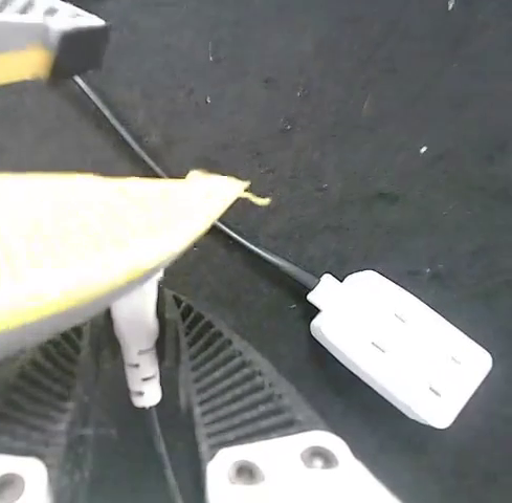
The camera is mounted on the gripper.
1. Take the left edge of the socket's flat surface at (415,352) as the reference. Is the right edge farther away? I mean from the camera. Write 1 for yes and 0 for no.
1
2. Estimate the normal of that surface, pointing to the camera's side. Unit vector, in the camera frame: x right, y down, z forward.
[0.13, -0.20, -0.97]
